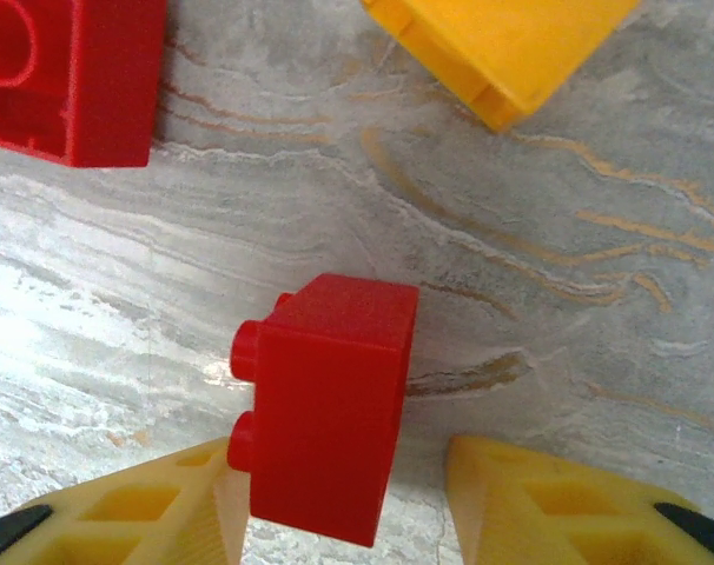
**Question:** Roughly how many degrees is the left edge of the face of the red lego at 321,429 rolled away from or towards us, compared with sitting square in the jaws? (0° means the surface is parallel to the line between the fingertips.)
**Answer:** away by 9 degrees

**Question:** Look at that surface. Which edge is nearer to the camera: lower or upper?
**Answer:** upper

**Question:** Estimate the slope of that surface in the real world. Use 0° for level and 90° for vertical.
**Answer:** 4 degrees

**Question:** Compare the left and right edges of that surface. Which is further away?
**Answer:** left

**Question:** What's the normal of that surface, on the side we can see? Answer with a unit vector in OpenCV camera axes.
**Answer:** [-0.13, 0.23, -0.96]

